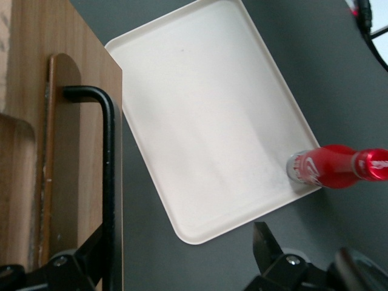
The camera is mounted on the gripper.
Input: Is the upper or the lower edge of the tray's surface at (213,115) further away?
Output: the upper edge
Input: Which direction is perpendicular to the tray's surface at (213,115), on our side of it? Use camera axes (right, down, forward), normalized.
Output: [-0.07, -0.10, -0.99]
